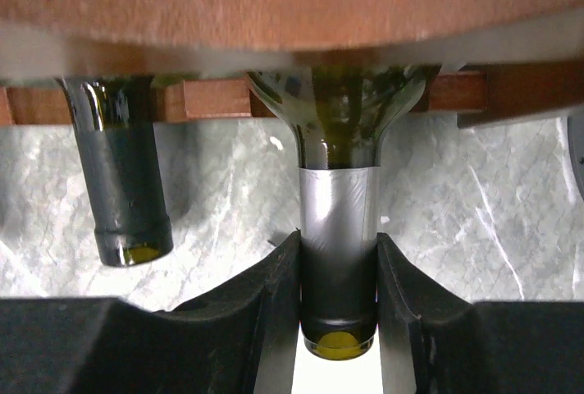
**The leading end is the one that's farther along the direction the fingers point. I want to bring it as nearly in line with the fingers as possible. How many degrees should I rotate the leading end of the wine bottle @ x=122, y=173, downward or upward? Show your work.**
Ends: upper x=105, y=76; lower x=138, y=264
Axis, lower to upper (right, down, forward): x=-0.06, y=-0.97, z=-0.24
Fingers: x=0.11, y=-0.77, z=0.63
Result: turn it downward by 54°

